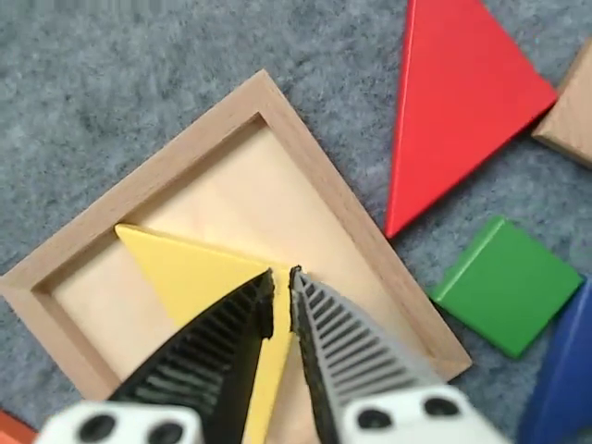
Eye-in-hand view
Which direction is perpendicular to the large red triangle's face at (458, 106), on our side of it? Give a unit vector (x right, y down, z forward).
(-0.08, 0.11, -0.99)
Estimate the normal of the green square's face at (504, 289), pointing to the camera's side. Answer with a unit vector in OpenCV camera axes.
(-0.06, 0.11, -0.99)
